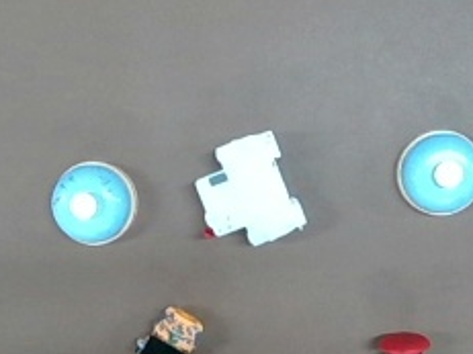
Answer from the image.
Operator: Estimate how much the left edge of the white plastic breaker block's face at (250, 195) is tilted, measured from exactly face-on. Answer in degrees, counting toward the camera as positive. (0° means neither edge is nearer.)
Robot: -4
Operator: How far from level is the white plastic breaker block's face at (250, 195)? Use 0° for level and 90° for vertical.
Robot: 1°
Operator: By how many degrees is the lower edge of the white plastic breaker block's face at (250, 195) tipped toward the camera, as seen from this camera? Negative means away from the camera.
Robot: -2
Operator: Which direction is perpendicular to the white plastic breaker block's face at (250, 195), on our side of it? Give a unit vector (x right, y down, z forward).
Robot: x=-0.09, y=0.02, z=-1.00
